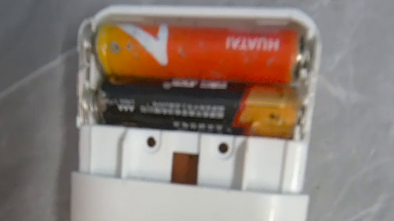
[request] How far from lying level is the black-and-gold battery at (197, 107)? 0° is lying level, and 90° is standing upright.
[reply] 1°
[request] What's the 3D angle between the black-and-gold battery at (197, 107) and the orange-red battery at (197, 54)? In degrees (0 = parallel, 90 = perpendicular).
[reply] 0°
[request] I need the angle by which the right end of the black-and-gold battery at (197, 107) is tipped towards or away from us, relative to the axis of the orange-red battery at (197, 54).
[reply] 0°
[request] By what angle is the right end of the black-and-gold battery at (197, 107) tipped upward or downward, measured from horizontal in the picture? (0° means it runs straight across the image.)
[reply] down by 3°
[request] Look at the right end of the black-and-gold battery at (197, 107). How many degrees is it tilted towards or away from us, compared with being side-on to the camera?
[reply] towards by 8°
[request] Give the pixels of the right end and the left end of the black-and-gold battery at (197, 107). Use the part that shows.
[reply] (299, 113) and (97, 101)
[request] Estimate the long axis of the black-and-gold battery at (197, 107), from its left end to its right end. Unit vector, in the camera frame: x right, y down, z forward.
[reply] [0.99, 0.06, -0.13]
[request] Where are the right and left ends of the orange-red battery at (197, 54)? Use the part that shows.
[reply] (300, 58) and (96, 51)
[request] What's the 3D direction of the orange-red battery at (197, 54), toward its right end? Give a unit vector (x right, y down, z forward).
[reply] [0.99, 0.06, -0.13]
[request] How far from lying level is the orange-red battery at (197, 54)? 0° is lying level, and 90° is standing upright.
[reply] 1°
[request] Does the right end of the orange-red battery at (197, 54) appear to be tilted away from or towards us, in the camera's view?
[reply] towards
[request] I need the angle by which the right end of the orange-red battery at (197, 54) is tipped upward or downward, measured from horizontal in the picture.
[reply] down by 2°
